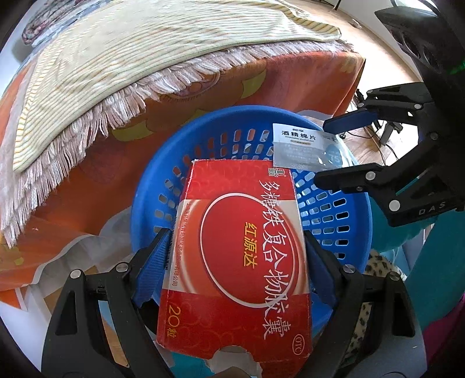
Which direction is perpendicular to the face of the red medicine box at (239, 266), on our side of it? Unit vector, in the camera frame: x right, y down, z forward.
x=-0.03, y=-0.62, z=-0.78
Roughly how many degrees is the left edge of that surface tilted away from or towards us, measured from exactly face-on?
0°
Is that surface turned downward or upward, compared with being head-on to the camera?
Up
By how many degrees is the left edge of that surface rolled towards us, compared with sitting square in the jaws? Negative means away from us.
-2
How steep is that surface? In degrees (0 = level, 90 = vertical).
29°
